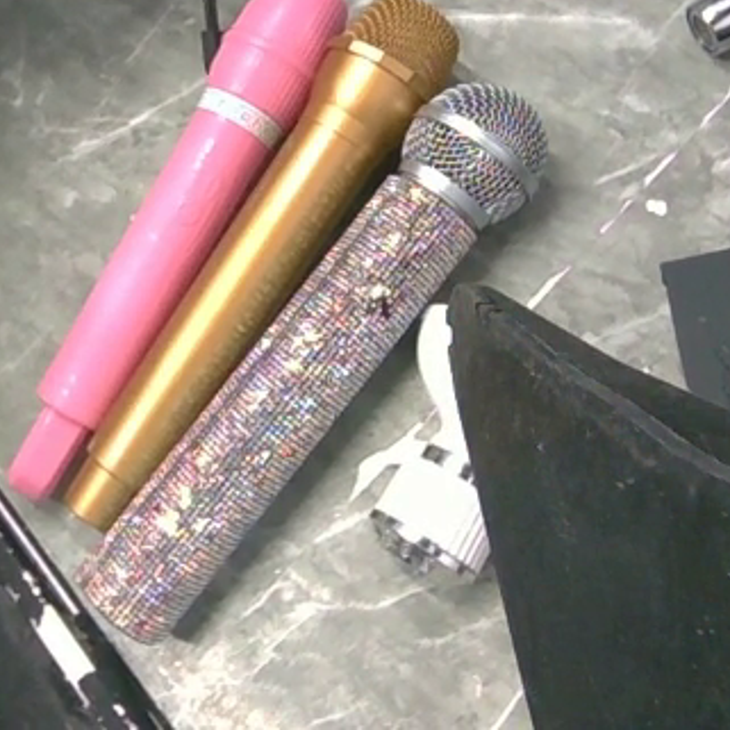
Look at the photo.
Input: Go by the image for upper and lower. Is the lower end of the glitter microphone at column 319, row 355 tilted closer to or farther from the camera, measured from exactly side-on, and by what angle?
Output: 0°
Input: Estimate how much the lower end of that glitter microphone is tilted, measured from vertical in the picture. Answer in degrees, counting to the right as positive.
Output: -38
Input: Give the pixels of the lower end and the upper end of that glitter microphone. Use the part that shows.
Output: column 112, row 622 and column 518, row 97
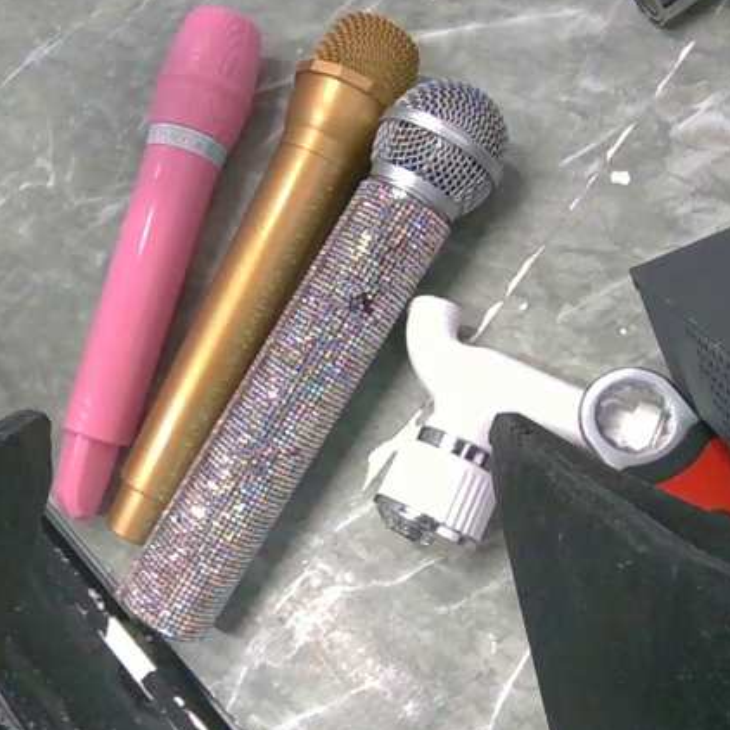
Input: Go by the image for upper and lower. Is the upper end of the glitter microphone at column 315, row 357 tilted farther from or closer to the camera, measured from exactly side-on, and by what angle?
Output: closer to the camera by 1°
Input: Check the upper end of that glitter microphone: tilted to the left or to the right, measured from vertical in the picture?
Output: to the right
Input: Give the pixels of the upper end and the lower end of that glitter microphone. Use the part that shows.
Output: column 478, row 89 and column 151, row 627
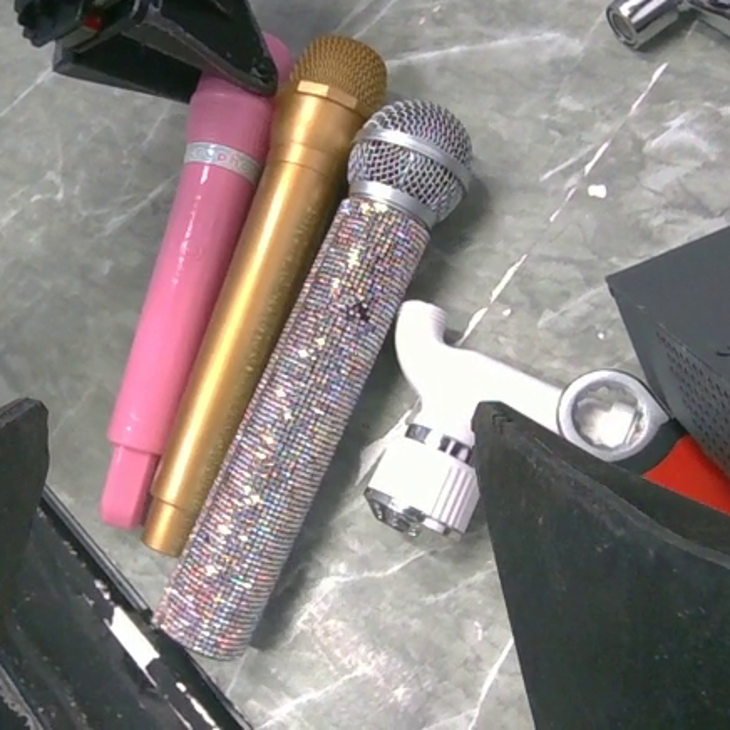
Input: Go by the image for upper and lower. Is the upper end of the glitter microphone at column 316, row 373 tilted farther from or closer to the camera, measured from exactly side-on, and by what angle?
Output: 0°
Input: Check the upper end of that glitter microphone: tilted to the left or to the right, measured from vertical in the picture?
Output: to the right
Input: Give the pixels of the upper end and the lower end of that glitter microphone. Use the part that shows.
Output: column 436, row 104 and column 191, row 650
